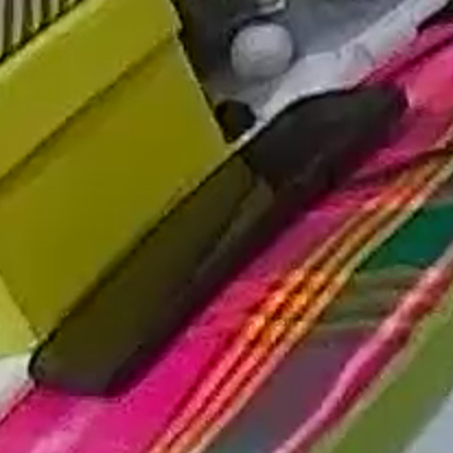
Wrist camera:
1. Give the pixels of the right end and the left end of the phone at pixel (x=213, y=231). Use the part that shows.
(x=390, y=75) and (x=48, y=400)
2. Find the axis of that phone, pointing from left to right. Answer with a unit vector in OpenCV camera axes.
[0.71, -0.62, 0.35]
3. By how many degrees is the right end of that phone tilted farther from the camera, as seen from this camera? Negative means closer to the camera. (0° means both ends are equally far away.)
21
